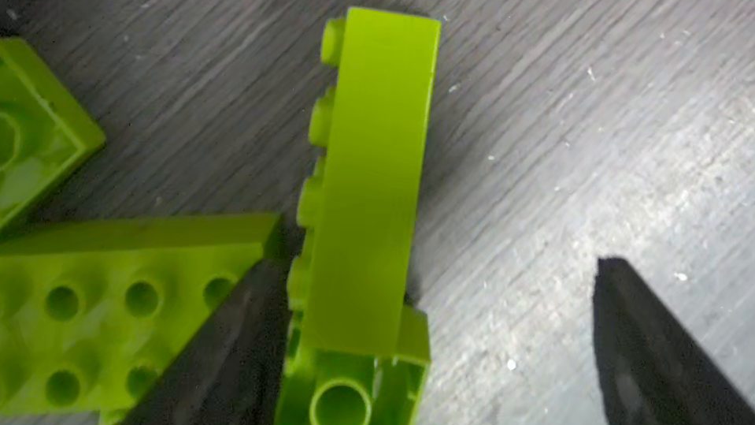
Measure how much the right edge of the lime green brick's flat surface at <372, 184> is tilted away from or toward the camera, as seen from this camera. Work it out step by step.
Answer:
Normal (right, down, forward): (0.02, 0.36, -0.93)
Result: 0°.
